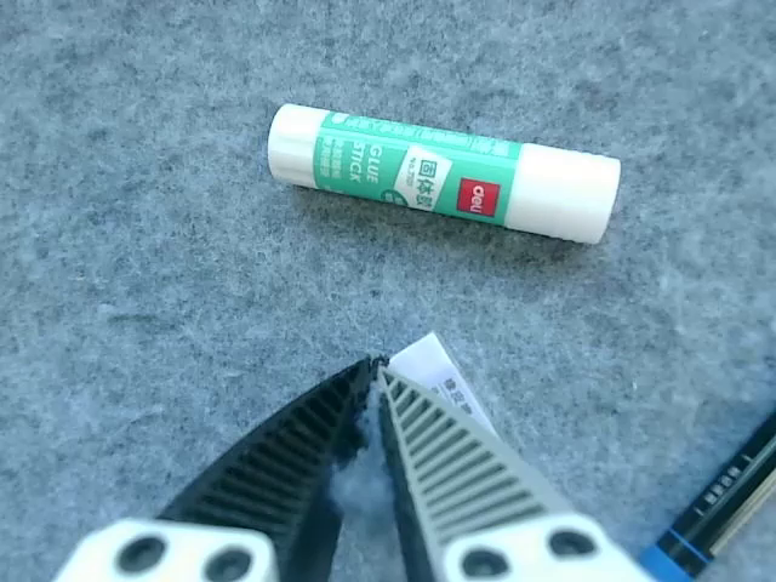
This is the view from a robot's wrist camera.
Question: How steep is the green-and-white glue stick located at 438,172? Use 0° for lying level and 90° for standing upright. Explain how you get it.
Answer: Ends: left 269,137; right 612,208
Axis, right to left (right, down, forward): (-0.95, -0.24, 0.20)
Up: (-0.16, -0.08, -0.98)
Result: 2 degrees

